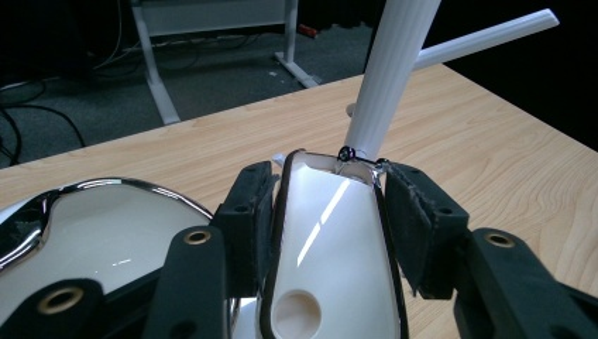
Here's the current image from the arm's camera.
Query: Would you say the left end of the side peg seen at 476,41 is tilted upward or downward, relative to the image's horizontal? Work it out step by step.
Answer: Ends: left 412,62; right 558,14
Result: downward
